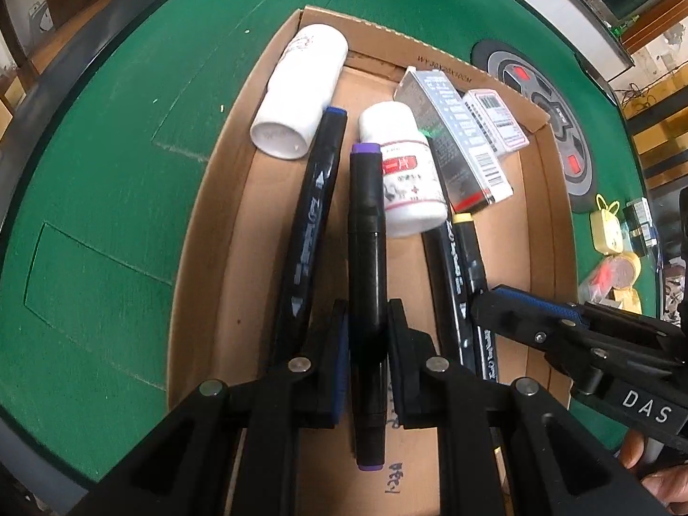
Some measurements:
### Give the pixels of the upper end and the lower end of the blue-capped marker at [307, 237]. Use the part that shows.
[339, 108] and [284, 369]

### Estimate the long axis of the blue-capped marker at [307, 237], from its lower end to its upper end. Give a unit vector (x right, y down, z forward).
x=0.17, y=-0.97, z=0.15

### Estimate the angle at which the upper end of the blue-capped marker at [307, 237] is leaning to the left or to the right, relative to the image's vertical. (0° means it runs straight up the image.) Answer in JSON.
{"direction": "right", "degrees": 12}

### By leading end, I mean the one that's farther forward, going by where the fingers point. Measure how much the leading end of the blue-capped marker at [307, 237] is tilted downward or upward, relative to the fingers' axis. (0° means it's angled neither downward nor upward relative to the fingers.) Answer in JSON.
{"direction": "up", "degrees": 60}

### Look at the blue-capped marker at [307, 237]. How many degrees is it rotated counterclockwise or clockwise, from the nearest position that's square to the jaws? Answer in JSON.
{"direction": "CW", "degrees": 10}

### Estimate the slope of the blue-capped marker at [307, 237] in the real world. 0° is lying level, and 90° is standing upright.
5°

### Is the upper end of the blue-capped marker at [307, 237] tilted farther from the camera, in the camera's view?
yes

